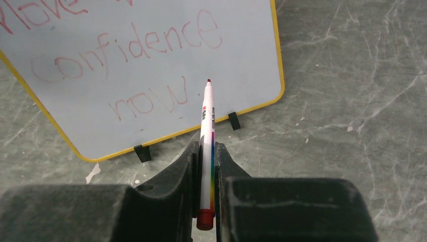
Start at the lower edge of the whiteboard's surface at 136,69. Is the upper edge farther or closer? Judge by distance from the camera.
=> closer
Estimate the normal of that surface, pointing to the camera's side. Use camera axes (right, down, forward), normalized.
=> [0.17, 0.47, -0.87]
